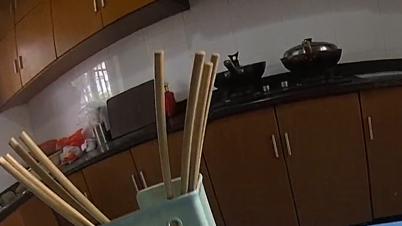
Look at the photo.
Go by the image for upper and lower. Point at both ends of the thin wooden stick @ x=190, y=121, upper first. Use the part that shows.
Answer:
x=201, y=51 and x=184, y=193
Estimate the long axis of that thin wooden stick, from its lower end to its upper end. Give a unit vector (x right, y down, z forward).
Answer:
x=0.10, y=-0.90, z=-0.42
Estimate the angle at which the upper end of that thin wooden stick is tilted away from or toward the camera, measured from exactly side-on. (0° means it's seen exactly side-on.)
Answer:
toward the camera by 28 degrees
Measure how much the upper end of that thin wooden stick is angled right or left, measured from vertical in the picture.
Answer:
right by 7 degrees
